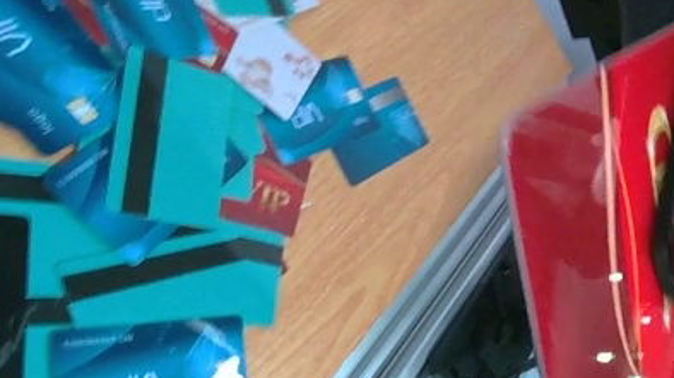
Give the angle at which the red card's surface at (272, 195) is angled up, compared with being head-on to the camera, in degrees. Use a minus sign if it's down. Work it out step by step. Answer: Normal (right, down, forward): [0.61, -0.21, -0.77]
Result: 14
